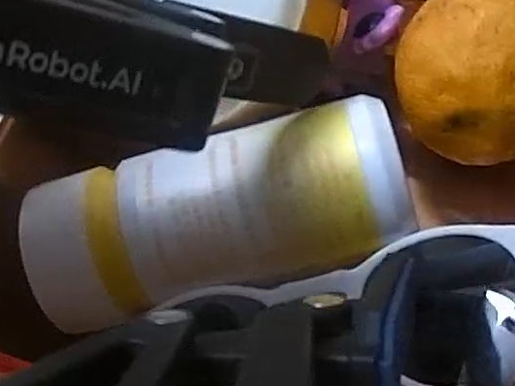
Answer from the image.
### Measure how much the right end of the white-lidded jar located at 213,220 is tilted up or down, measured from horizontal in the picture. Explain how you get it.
Ends: right 404,166; left 25,270
Result: 15 deg up

